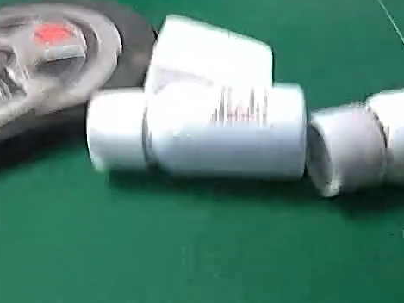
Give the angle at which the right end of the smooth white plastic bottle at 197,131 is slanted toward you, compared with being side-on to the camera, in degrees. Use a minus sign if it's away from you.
11
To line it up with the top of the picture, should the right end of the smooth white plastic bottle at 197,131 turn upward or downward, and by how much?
0 deg.
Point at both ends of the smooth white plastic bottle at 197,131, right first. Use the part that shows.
307,134 and 87,134
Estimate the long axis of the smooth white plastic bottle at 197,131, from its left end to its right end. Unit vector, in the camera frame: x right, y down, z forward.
[0.98, 0.00, -0.18]
